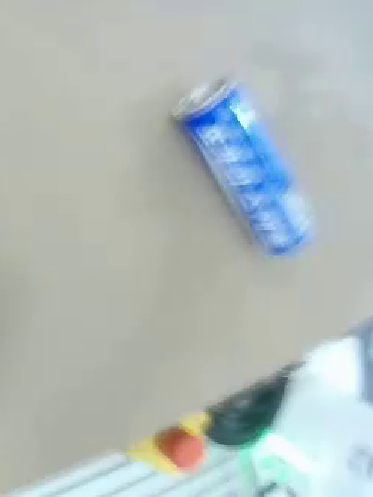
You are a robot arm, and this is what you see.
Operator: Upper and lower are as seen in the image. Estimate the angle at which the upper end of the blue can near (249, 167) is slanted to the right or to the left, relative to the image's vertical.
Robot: 29 degrees to the left
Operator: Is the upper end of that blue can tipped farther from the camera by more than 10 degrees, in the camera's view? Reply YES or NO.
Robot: NO
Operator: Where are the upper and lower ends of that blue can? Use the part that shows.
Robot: (200, 86) and (290, 252)
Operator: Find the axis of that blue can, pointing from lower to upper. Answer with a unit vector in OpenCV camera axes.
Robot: x=-0.47, y=-0.77, z=-0.43
